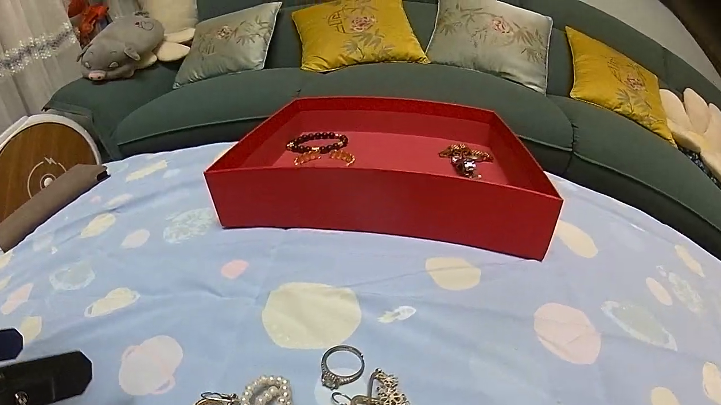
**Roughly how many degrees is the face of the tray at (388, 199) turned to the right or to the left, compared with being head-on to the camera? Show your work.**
Normal (right, down, forward): [-0.15, 0.49, -0.86]
Result: Left by 6°.

